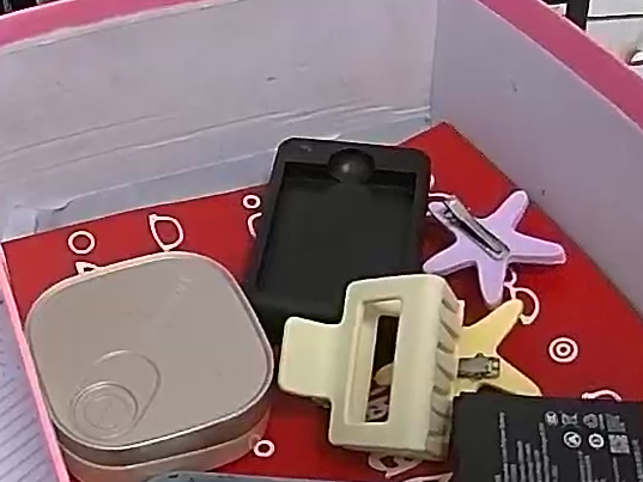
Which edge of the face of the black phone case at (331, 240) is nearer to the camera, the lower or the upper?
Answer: lower
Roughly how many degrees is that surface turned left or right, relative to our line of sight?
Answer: left by 2 degrees
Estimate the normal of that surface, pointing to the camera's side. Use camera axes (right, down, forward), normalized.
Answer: [-0.03, -0.70, -0.71]
